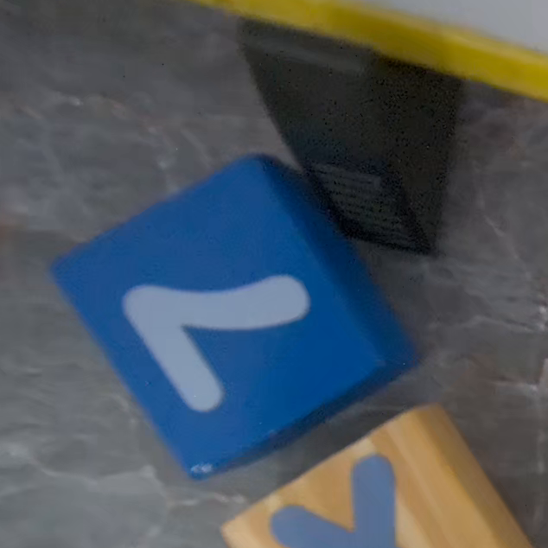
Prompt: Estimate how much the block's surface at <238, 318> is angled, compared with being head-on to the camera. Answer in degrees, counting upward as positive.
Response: 3

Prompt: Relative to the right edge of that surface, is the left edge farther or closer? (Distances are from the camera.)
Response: Farther.

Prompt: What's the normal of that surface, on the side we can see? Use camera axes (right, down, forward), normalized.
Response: [-0.44, -0.10, -0.89]

